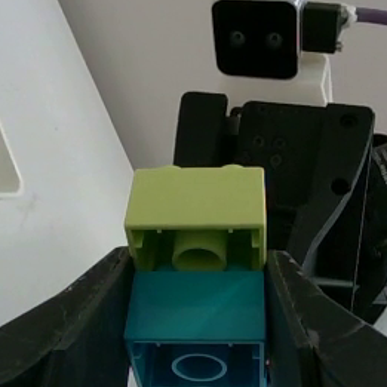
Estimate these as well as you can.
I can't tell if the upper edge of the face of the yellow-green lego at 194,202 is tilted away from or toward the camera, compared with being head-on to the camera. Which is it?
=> away
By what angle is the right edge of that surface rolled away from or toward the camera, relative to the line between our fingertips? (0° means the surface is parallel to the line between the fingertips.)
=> toward by 3°
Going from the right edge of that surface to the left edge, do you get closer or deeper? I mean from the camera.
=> deeper
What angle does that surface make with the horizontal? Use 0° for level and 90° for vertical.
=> 68°
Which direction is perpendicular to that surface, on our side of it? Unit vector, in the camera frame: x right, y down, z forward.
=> x=-0.10, y=-0.73, z=-0.68
